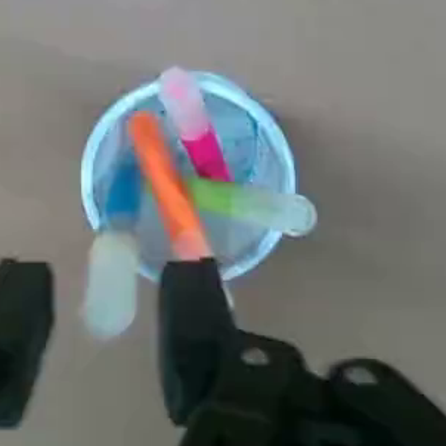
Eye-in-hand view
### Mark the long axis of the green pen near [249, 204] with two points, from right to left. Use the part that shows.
[316, 220] and [184, 189]

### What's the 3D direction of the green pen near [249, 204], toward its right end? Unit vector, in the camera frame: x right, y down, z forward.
[0.85, 0.21, -0.49]

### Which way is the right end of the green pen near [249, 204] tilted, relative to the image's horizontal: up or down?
down

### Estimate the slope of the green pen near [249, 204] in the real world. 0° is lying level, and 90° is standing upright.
33 deg

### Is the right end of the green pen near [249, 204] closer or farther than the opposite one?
closer

